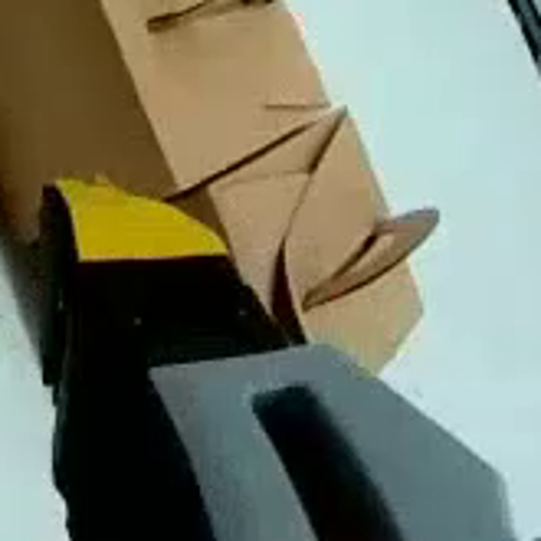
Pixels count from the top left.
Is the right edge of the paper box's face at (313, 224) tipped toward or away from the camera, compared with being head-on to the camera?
away from the camera
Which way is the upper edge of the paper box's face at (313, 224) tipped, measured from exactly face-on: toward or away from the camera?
away from the camera
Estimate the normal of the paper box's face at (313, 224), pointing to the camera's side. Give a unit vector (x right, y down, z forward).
(0.73, -0.24, -0.64)
